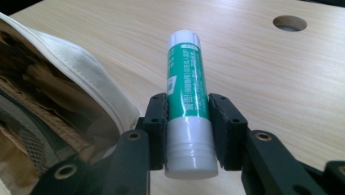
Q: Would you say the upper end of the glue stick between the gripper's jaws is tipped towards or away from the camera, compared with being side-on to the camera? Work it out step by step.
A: Ends: upper (x=184, y=30); lower (x=191, y=178)
Axis, lower to upper (right, down, forward): (0.00, -0.84, 0.54)
Result: Away
